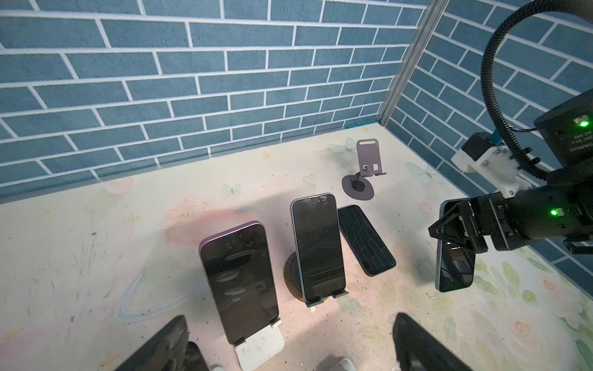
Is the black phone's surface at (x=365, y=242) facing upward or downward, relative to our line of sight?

Up

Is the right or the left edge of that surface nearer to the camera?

Left

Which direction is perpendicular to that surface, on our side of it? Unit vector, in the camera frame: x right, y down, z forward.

[0.16, -0.67, -0.72]

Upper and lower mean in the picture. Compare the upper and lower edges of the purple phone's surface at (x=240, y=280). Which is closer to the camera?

Upper

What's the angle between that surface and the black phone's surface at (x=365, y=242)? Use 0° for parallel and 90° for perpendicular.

61 degrees

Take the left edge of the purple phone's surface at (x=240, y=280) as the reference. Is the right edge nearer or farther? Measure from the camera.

Farther

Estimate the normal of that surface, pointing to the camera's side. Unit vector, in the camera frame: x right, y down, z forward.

[0.51, 0.28, -0.82]

